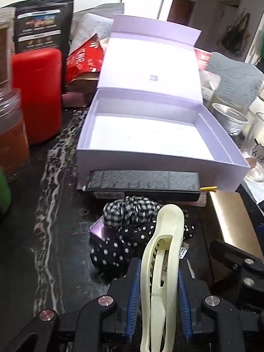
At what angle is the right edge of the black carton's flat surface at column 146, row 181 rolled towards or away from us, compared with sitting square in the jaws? 3 degrees towards us
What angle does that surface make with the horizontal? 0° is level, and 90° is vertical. 23 degrees
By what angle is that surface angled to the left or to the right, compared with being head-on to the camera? 6 degrees to the left
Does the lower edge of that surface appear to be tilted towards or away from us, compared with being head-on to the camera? towards us
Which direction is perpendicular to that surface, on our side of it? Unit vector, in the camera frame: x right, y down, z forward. [-0.15, -0.51, -0.85]
